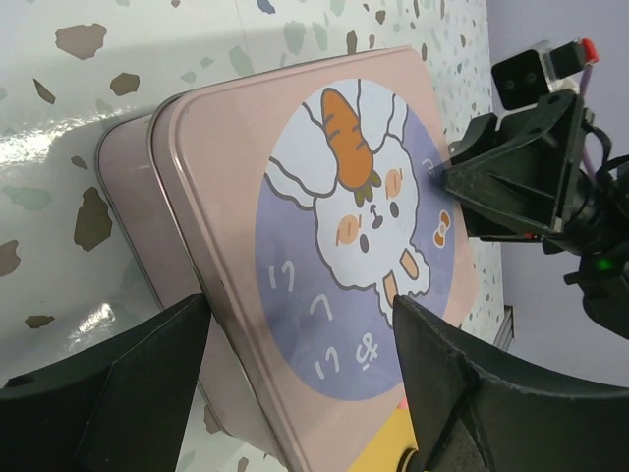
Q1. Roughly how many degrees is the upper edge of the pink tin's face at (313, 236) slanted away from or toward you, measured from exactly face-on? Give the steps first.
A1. Normal (right, down, forward): (0.73, -0.01, -0.69)
Result: 1 deg away

